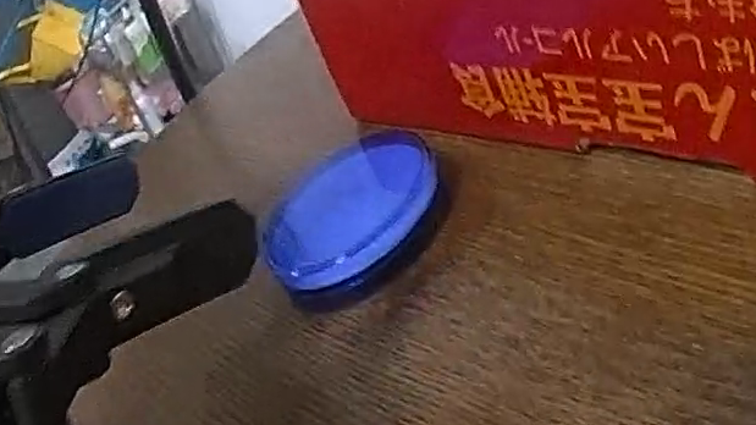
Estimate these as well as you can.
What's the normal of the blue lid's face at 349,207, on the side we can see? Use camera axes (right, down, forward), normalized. (-0.46, -0.72, -0.52)
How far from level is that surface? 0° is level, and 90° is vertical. 1 deg
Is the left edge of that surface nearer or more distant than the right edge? more distant
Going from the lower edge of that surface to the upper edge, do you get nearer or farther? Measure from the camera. farther
